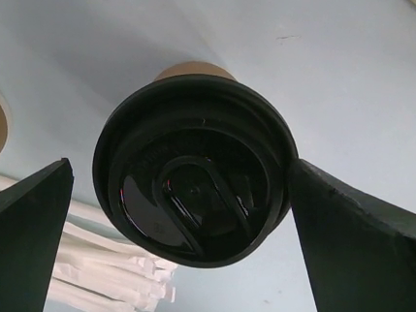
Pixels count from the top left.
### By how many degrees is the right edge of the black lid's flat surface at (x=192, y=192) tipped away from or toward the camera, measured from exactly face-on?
toward the camera by 2°

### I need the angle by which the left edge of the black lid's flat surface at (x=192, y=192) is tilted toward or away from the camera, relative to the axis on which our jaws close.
away from the camera by 3°

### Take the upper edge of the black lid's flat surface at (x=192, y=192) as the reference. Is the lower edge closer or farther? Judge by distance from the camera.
farther

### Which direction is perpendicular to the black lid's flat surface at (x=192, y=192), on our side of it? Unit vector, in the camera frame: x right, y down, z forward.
x=0.00, y=0.45, z=-0.89

